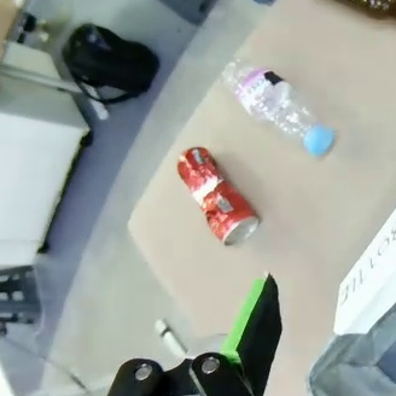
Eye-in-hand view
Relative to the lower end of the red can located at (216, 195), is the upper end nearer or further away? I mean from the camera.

Further away

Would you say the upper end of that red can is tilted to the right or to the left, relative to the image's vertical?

Left

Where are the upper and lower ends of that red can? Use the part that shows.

(187, 150) and (245, 239)

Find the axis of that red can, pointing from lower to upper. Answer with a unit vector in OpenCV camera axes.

(-0.48, -0.75, 0.45)

